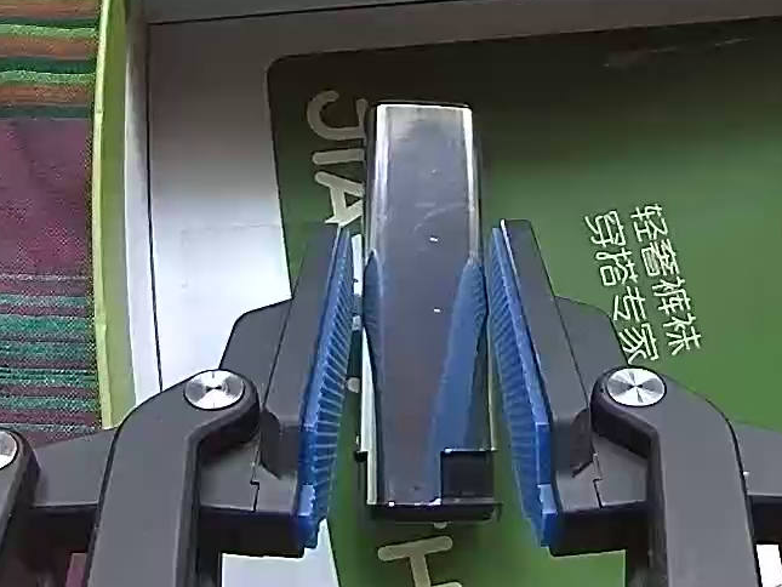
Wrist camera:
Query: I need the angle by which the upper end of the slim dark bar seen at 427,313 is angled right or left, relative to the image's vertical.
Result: left by 1 deg
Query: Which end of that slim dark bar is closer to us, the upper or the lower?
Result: lower
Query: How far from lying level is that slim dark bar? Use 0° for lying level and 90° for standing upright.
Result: 1 deg
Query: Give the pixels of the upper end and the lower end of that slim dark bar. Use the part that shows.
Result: 425,101 and 430,523
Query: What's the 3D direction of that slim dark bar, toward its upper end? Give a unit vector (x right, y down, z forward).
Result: (0.01, -0.96, 0.28)
